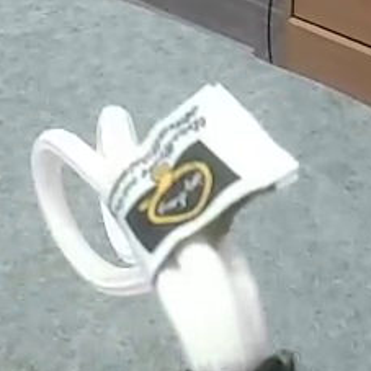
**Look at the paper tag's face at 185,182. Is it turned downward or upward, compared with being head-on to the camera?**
Up.

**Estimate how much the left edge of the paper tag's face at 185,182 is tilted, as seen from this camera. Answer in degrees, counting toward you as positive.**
-35

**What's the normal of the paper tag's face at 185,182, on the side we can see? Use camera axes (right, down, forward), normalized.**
[-0.53, -0.37, -0.77]

